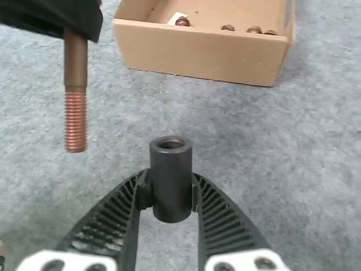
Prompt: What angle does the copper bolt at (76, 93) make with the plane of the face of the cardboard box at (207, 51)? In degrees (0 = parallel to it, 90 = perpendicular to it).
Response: 51 degrees.

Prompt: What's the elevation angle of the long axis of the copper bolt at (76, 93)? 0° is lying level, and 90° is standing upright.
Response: 37 degrees.

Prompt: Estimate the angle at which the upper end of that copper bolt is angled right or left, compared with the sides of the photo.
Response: 0 degrees.

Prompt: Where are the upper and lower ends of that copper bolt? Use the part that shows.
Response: (76, 31) and (76, 152)

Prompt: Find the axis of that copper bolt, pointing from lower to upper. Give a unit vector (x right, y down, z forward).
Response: [0.05, -0.99, -0.12]

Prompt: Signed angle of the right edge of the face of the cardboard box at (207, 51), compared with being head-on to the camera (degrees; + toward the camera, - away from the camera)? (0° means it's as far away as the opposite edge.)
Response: 14

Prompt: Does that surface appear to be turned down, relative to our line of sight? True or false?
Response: True.

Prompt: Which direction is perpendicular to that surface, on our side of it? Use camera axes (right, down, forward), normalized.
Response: [-0.25, 0.83, -0.49]

